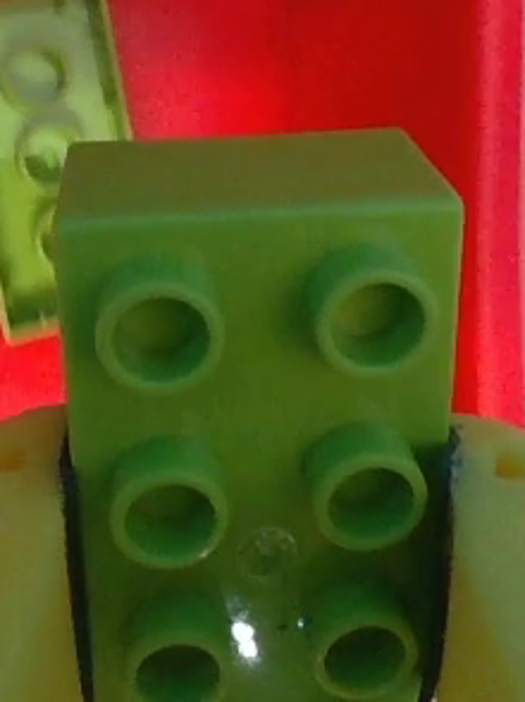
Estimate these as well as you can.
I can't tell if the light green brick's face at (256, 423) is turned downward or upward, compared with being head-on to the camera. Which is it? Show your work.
Normal (right, down, forward): x=0.16, y=0.47, z=-0.87
Result: down
